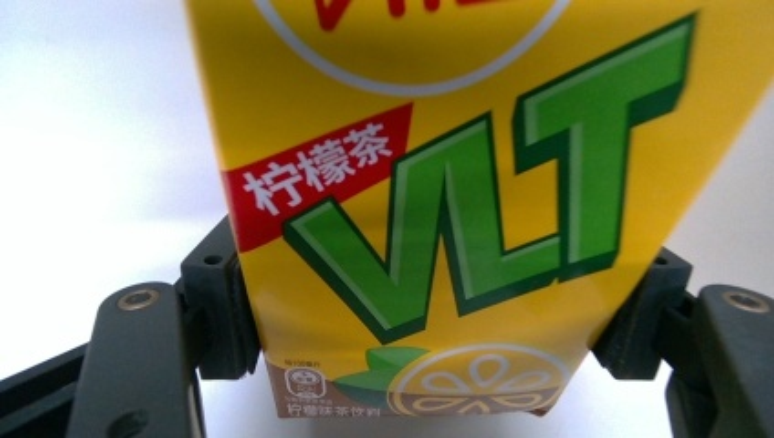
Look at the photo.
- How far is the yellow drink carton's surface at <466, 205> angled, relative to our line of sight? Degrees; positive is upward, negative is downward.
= -33
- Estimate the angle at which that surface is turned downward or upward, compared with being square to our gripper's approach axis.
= Downward by 17 degrees
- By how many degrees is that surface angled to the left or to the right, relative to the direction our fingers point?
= 0 degrees
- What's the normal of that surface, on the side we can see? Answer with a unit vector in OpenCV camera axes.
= (0.01, 0.56, -0.83)
